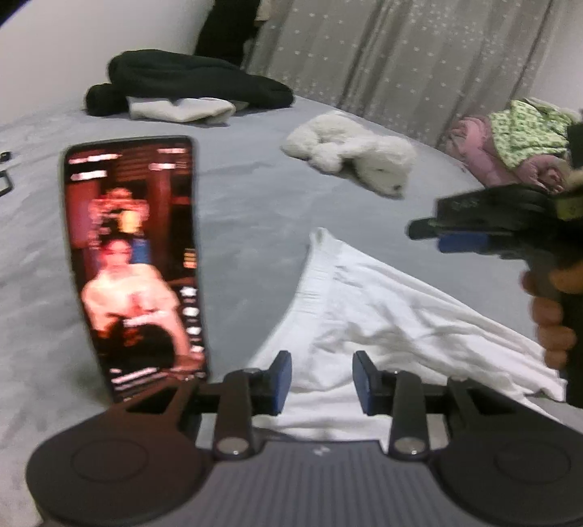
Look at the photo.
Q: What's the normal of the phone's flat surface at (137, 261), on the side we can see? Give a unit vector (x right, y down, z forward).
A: x=0.61, y=0.27, z=-0.74
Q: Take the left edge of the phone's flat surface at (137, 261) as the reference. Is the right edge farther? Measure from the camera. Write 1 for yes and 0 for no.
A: 1
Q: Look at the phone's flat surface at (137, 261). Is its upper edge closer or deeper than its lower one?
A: Closer
